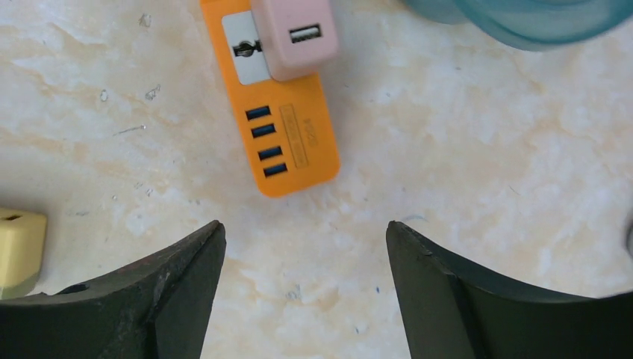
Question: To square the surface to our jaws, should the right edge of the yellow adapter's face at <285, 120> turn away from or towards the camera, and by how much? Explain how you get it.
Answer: Normal (right, down, forward): [0.20, 0.17, -0.97]
Line between the fingertips: [1.00, 0.01, 0.01]
Result: turn it 11 deg towards the camera

